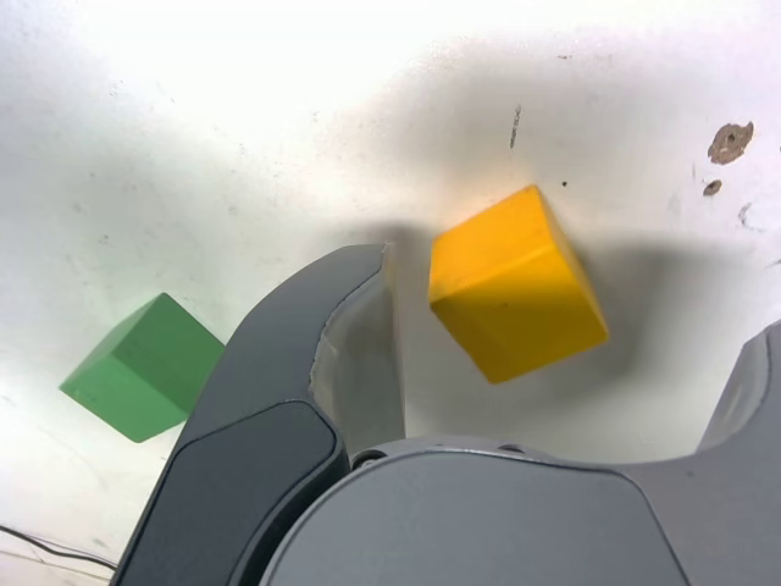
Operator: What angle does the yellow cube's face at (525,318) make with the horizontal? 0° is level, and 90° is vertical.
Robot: 1 degree
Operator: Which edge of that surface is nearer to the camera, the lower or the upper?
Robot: The upper edge
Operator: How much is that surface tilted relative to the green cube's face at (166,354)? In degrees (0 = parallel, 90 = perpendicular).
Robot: 89 degrees
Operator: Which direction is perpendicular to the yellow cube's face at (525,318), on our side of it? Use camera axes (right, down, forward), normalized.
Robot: (-0.11, 0.56, -0.82)
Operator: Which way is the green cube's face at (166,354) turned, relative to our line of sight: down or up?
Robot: Up
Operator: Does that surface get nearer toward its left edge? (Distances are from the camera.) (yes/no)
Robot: Yes
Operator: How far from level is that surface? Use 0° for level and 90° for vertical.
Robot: 88 degrees
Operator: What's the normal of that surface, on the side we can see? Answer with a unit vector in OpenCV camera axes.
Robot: (0.81, -0.44, -0.40)
